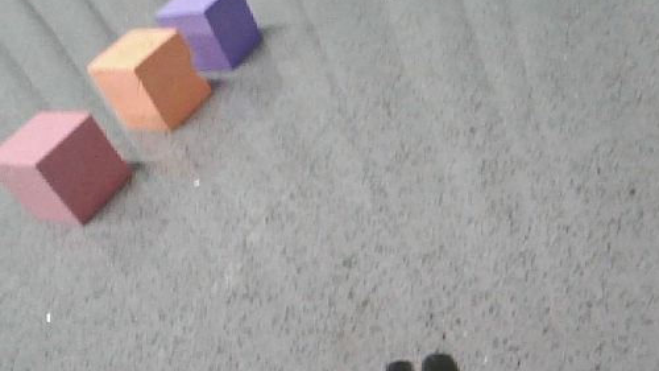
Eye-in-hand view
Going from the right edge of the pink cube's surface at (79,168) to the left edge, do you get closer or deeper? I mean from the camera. Closer.
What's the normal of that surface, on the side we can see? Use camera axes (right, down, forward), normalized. [0.80, 0.08, -0.59]
